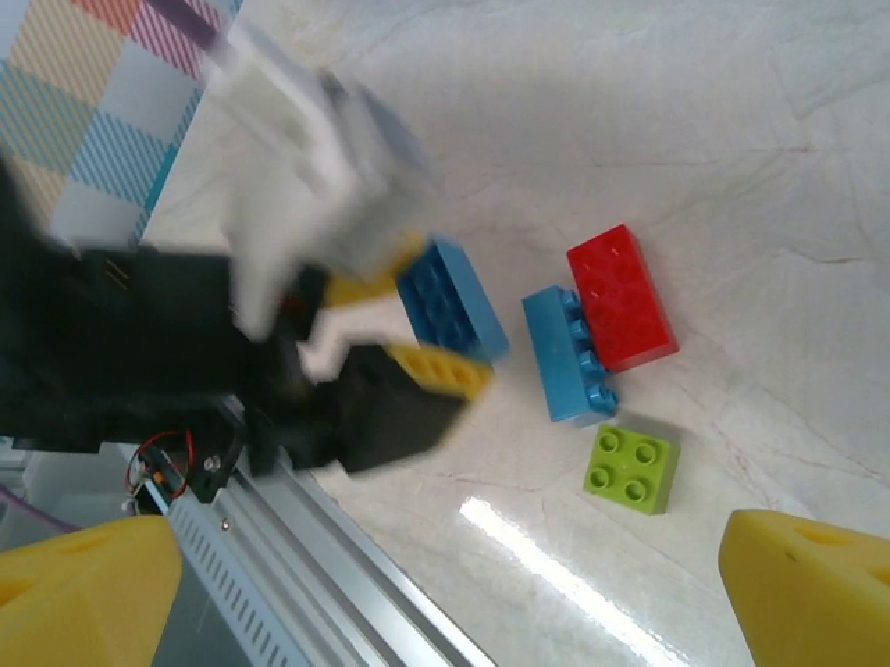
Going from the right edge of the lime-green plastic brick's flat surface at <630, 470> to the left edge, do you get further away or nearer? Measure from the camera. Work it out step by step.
Normal (right, down, forward): [-0.59, -0.26, -0.76]
Result: further away
